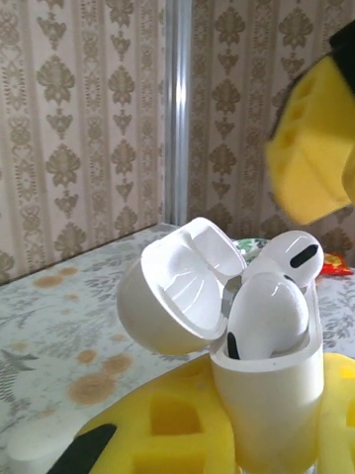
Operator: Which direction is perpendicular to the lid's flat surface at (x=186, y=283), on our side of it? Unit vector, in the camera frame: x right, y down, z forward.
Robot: x=0.63, y=-0.63, z=-0.46
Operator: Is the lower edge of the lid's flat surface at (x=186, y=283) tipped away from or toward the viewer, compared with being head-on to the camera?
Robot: toward
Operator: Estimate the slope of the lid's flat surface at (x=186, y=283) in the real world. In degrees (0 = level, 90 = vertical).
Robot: 41 degrees
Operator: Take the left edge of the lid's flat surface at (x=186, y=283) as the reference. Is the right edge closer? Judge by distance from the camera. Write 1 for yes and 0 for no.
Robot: 0
